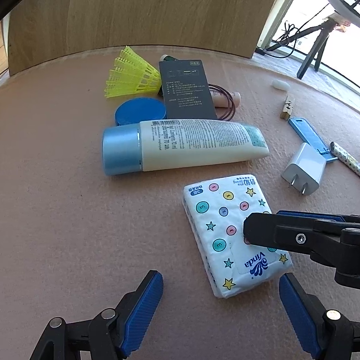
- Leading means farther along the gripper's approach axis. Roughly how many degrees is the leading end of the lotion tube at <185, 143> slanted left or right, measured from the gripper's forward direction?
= Right by 65 deg.
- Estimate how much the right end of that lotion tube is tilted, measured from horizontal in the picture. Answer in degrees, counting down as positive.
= -3
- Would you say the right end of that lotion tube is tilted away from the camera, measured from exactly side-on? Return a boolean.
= True
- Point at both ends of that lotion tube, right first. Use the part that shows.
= <269, 143> and <101, 153>
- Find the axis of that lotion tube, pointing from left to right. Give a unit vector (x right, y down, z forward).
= (0.97, -0.11, 0.23)
